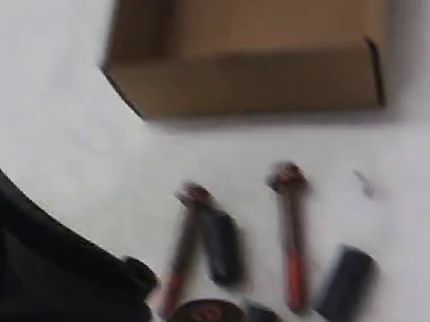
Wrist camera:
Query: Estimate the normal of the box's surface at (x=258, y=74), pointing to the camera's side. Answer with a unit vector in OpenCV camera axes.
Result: [-0.11, 0.87, -0.49]
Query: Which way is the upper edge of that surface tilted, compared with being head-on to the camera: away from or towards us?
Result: towards us
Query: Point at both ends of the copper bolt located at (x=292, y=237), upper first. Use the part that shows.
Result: (x=288, y=162) and (x=297, y=312)
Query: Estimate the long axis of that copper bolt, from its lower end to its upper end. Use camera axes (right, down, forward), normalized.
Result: [0.00, -0.84, 0.55]
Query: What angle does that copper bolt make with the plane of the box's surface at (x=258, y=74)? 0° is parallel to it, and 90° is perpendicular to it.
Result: 83°
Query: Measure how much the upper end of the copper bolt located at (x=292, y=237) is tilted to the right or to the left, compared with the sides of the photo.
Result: to the left by 4°
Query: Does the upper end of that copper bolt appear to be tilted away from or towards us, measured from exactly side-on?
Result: away from us
